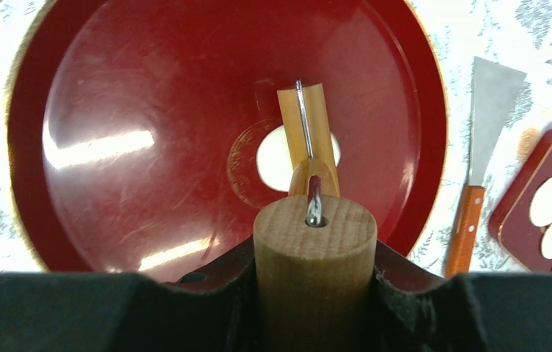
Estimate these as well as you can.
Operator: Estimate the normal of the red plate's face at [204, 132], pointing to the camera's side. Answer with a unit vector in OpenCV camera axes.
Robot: x=0.30, y=0.24, z=-0.92
